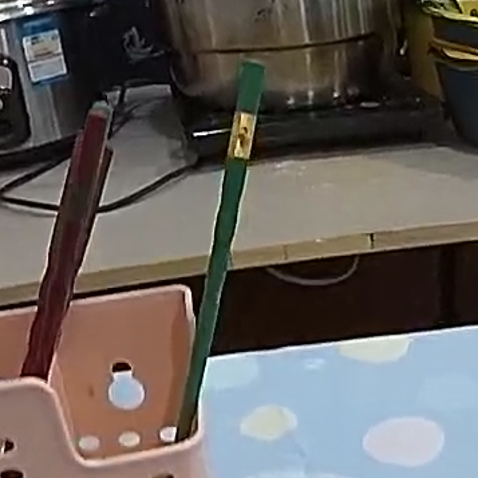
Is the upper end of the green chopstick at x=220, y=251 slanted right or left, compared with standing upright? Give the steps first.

Ends: upper x=254, y=61; lower x=181, y=440
Axis, lower to upper (right, down, forward): (0.20, -0.97, -0.13)
Up: (-0.12, -0.92, -0.38)
Result: Right.

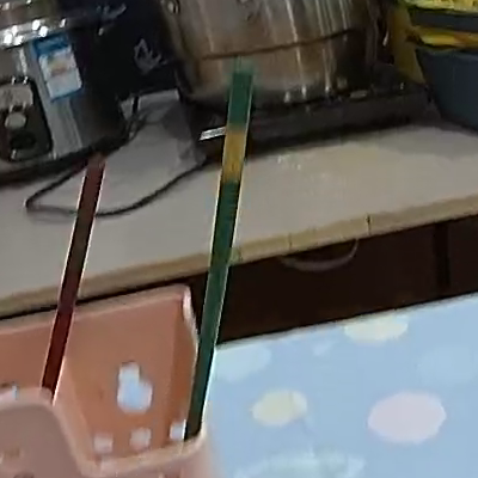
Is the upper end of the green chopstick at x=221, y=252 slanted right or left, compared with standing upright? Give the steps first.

Ends: upper x=243, y=62; lower x=190, y=441
Axis, lower to upper (right, down, forward): (0.14, -0.91, -0.38)
Up: (-0.19, -0.90, -0.39)
Result: Right.

